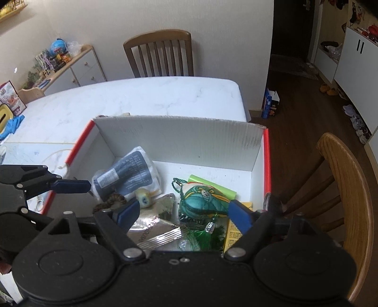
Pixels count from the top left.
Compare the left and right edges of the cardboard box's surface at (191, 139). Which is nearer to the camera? Right
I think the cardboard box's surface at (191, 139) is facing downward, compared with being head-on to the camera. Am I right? Yes
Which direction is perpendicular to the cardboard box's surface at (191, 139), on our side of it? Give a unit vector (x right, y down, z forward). [-0.20, 0.76, -0.62]
